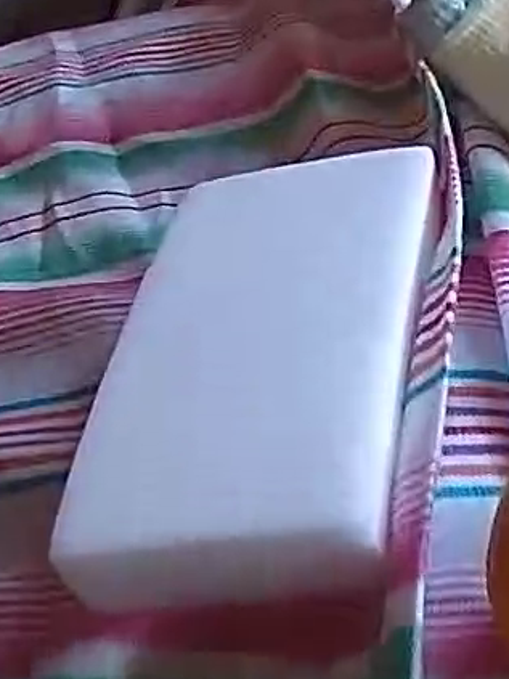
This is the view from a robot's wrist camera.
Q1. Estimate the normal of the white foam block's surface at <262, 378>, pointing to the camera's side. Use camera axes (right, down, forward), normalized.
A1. [-0.31, -0.69, -0.65]

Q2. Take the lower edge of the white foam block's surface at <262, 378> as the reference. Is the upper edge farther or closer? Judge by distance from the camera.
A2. Farther.

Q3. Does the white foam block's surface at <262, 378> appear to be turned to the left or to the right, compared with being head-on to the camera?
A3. Left.

